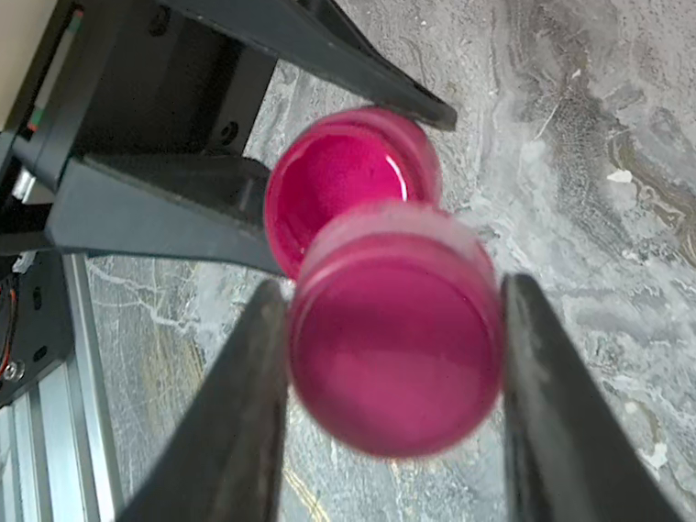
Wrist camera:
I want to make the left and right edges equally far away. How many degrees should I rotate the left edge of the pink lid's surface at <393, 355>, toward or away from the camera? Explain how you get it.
Normal (right, down, forward): [-0.16, 0.41, -0.90]
Result: Turn it 6 degrees toward the camera
